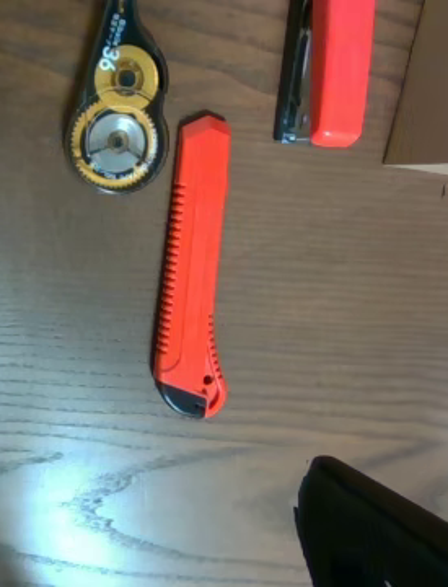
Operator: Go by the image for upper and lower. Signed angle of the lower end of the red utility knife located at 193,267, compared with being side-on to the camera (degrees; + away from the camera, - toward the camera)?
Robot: 5
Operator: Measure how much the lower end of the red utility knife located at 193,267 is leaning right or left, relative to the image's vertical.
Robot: 6 deg left
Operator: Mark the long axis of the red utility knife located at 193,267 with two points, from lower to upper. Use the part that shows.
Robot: 178,415 and 207,115
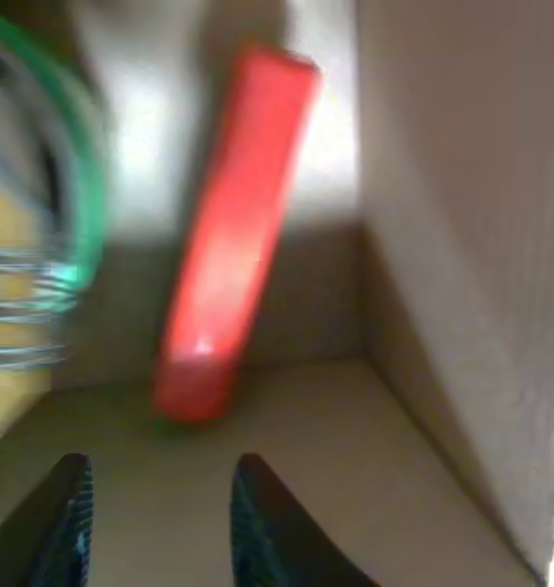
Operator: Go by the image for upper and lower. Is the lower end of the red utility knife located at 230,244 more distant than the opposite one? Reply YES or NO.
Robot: YES
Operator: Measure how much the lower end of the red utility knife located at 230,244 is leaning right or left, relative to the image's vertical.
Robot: 14 deg left
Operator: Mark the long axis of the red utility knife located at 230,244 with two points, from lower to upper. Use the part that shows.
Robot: 185,423 and 278,51
